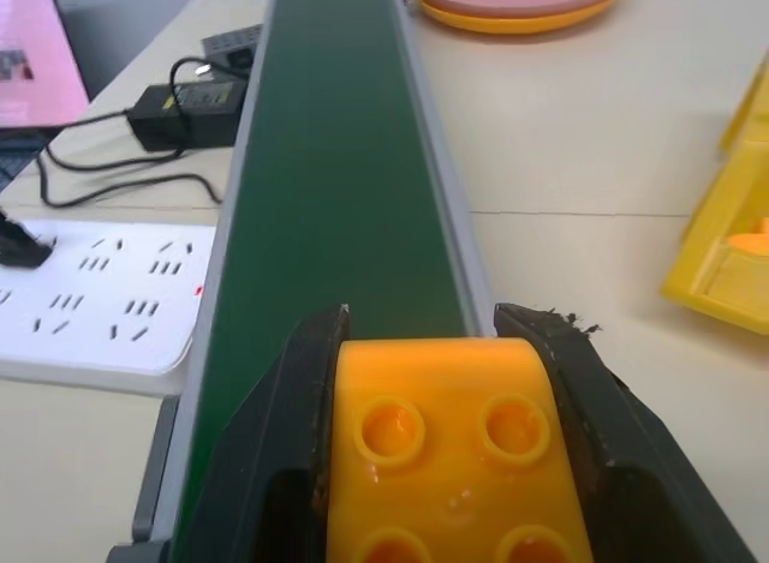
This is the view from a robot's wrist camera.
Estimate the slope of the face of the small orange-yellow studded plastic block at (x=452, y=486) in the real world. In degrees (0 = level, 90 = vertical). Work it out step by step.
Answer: Normal (right, down, forward): x=0.01, y=-0.46, z=-0.89
Up: x=-0.14, y=-0.65, z=-0.75
Result: 16°.
